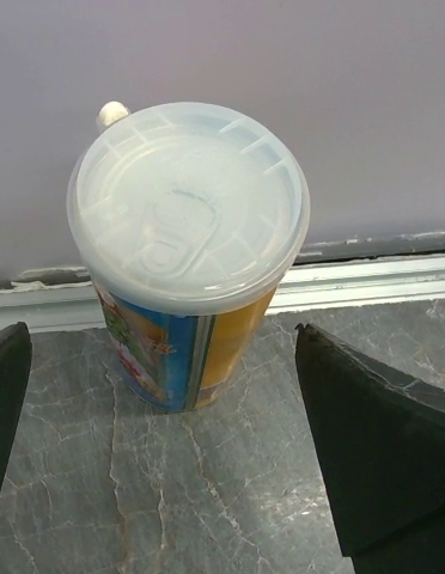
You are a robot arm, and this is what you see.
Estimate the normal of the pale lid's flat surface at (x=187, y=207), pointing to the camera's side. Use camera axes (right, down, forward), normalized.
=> (0.09, -0.40, -0.91)
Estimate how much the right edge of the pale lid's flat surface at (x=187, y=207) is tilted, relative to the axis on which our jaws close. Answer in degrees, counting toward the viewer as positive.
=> 1
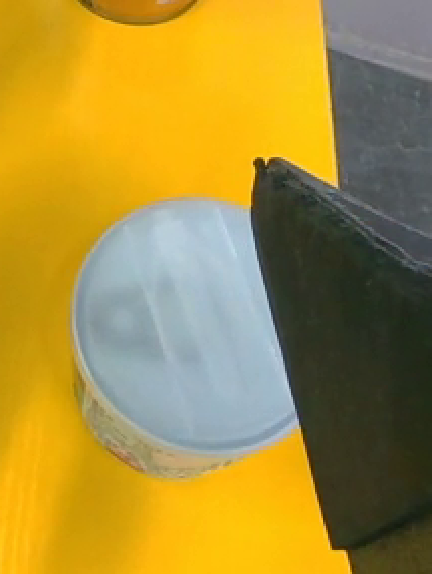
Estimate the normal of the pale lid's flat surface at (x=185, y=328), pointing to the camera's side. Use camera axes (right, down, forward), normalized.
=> (0.11, -0.29, -0.95)
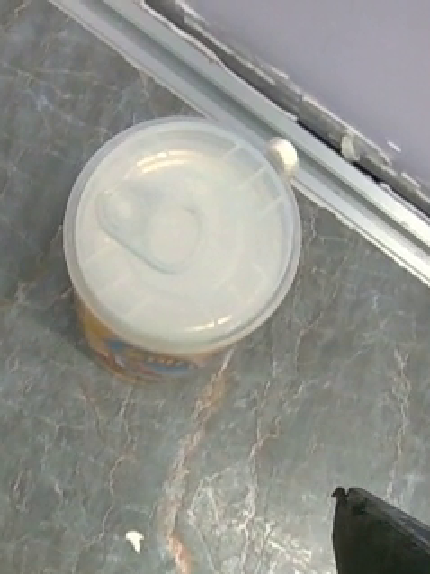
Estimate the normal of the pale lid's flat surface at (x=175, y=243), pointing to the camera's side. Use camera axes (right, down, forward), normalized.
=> (0.13, -0.17, -0.98)
